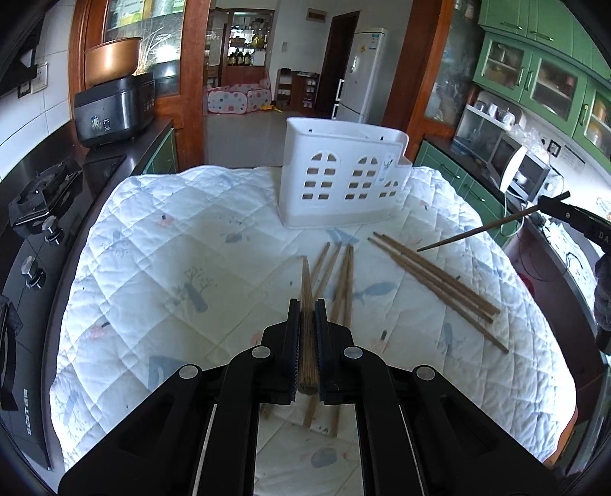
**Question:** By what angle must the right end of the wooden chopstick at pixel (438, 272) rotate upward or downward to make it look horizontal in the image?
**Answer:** turn it 34° upward

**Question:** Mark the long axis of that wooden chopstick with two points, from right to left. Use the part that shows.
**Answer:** (498, 314) and (374, 232)

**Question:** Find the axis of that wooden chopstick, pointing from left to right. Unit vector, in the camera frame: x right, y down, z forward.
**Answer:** x=0.79, y=0.52, z=-0.33

